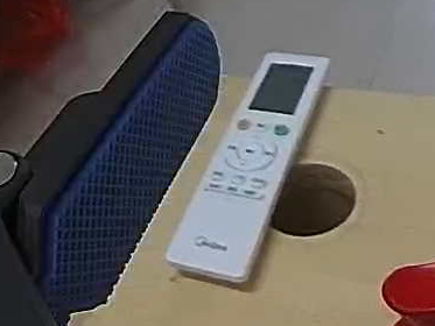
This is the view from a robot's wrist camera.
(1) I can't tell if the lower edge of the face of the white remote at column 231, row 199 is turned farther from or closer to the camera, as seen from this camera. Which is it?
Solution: Closer to the camera.
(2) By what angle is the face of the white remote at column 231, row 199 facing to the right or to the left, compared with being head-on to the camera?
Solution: To the left by 16 degrees.
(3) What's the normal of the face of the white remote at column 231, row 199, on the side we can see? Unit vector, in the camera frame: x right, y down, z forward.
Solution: (-0.22, -0.66, -0.72)
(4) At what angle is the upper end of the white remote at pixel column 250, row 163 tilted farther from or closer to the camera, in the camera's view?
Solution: Farther from the camera by 37 degrees.
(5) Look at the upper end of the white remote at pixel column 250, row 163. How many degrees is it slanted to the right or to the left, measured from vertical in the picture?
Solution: To the right by 25 degrees.
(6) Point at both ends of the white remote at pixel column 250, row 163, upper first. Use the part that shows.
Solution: column 304, row 47 and column 198, row 278
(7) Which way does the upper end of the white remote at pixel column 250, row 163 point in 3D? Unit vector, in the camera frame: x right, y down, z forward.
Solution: (0.38, -0.73, 0.57)
